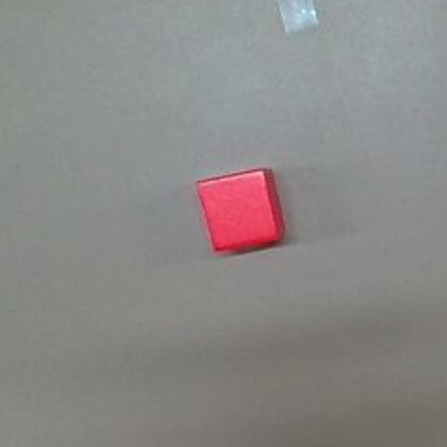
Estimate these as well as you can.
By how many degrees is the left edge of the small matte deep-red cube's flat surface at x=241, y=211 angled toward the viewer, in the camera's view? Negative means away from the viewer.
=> -8
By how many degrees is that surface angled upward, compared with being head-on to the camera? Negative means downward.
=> -3
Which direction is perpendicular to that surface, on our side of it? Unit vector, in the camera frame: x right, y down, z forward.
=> x=-0.16, y=0.08, z=-0.98
